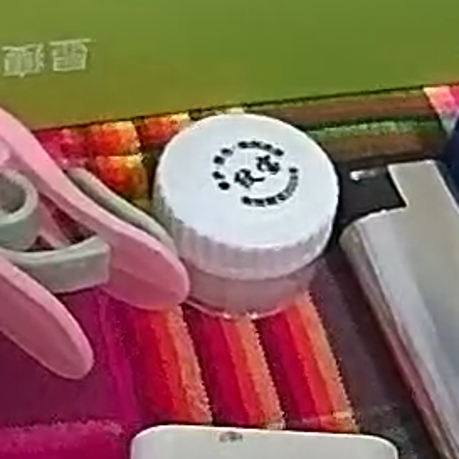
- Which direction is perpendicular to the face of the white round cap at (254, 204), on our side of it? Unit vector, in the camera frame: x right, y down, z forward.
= [0.12, -0.60, -0.79]
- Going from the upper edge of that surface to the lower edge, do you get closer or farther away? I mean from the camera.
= closer
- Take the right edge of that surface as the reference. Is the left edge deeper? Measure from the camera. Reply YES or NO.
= NO
